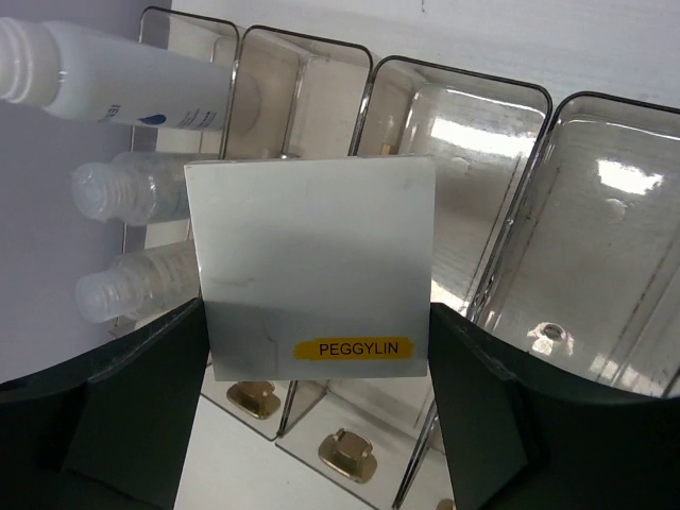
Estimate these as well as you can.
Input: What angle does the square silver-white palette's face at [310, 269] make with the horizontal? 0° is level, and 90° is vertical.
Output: 26 degrees
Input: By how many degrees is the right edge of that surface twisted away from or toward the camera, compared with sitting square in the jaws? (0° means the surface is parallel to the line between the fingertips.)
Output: 2 degrees toward
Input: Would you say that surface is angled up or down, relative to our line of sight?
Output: down
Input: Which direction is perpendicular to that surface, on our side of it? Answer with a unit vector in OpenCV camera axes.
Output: x=-0.03, y=0.29, z=-0.96
